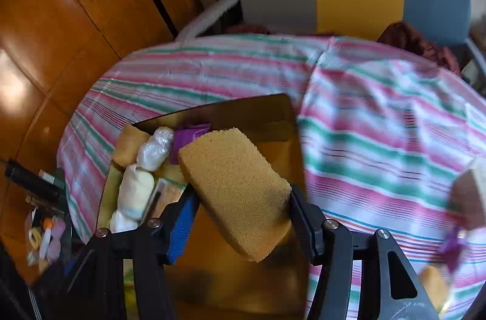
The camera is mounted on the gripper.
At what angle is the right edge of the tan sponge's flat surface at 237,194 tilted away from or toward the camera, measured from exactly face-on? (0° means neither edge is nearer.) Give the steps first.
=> Normal (right, down, forward): x=0.08, y=-0.31, z=-0.95
Result: 3 degrees away from the camera
